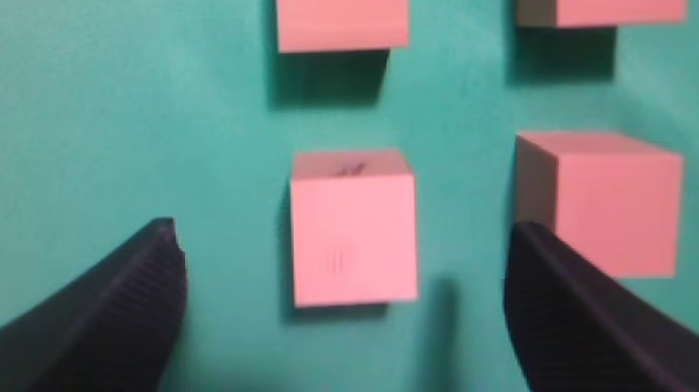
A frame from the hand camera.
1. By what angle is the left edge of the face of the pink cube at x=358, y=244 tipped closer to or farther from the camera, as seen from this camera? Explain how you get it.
Normal (right, down, forward): (0.02, 0.26, -0.96)
Result: closer to the camera by 2°
